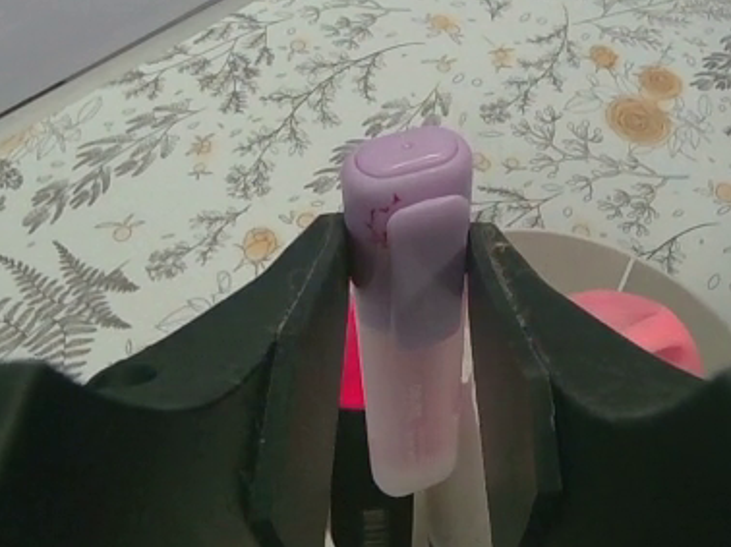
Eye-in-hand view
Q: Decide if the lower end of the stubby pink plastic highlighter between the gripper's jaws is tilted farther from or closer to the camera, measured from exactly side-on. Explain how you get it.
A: Ends: lower column 412, row 495; upper column 406, row 128
Axis, upper to lower (right, down, forward): (0.05, 0.67, 0.74)
Result: Farther from the camera.
